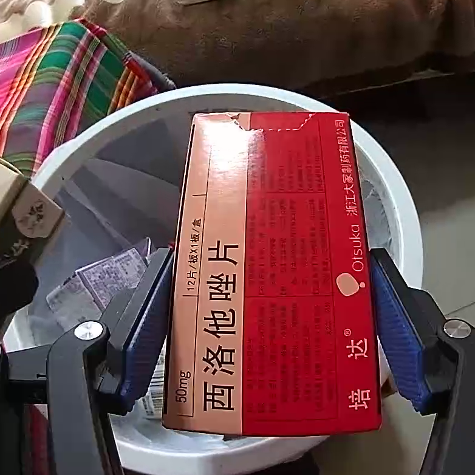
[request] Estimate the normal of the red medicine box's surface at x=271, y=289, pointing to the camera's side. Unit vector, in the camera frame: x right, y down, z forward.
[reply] (-0.09, -0.39, -0.91)
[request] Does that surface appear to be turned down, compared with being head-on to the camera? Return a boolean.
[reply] false
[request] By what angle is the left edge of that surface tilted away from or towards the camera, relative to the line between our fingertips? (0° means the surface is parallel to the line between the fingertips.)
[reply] away from the camera by 2 deg
